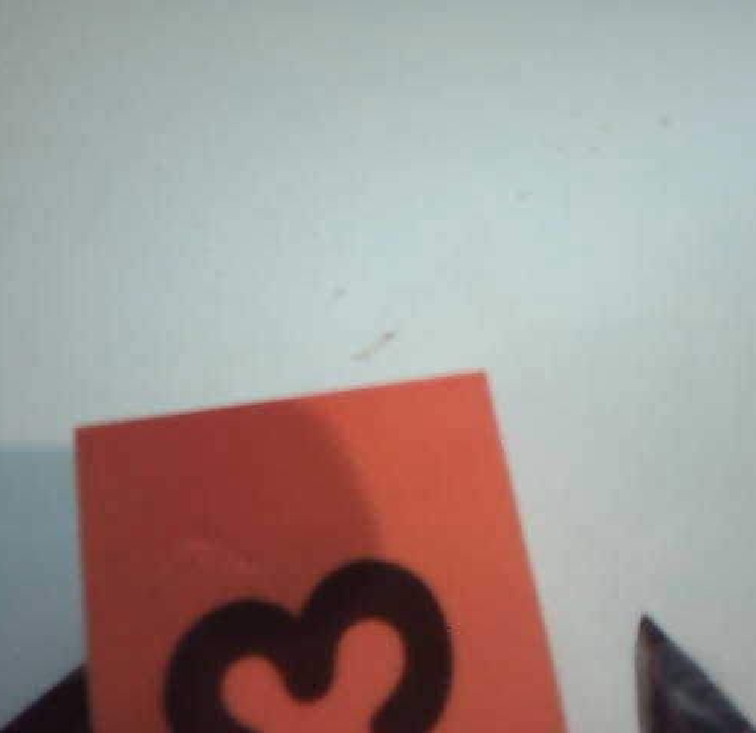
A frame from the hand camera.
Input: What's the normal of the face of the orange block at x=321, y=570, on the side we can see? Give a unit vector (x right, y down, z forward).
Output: x=0.07, y=-0.31, z=-0.95
